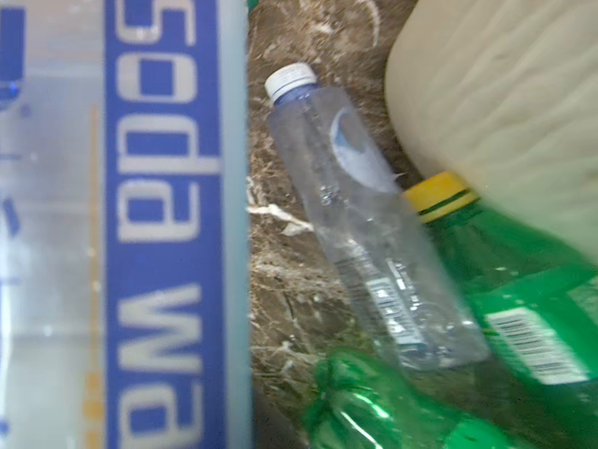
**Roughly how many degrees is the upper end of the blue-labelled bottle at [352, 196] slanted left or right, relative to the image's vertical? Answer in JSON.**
{"direction": "left", "degrees": 27}

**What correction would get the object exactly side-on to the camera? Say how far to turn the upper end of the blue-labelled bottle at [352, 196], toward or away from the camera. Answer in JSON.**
{"turn": "toward", "degrees": 7}

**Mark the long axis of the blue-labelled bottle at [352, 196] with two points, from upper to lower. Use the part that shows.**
[286, 66] and [438, 369]

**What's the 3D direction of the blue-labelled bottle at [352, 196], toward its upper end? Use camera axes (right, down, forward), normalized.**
x=-0.32, y=-0.94, z=0.09

